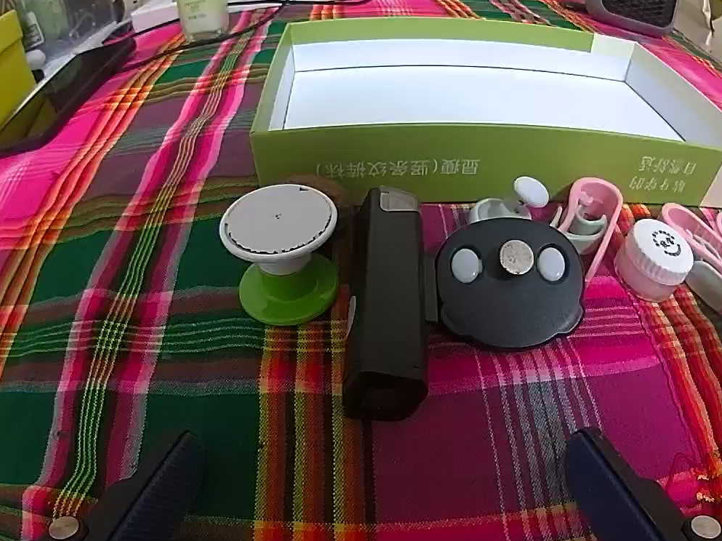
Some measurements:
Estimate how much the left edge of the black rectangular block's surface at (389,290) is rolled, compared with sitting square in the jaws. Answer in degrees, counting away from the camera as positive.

-10

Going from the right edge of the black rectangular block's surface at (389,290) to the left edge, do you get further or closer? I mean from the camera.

Closer.

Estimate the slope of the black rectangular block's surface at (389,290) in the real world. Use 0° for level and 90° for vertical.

12 degrees.

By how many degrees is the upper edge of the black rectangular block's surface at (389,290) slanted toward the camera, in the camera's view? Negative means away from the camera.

-38

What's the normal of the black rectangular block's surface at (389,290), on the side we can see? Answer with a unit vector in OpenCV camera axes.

[0.16, -0.64, -0.75]

